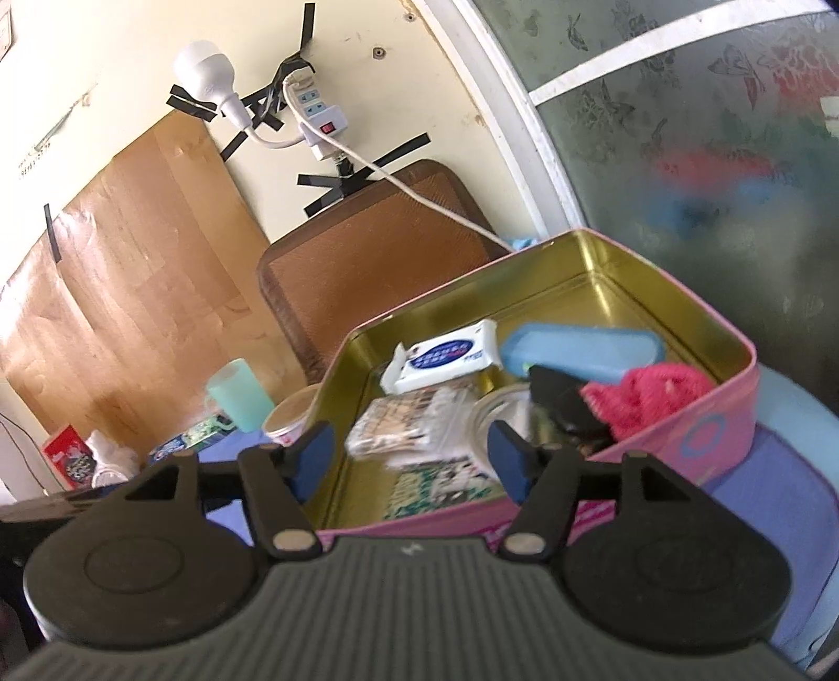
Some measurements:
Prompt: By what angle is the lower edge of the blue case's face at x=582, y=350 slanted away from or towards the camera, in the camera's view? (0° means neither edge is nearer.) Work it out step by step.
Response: Normal (right, down, forward): (-0.51, -0.72, -0.47)
Result: 47° towards the camera.

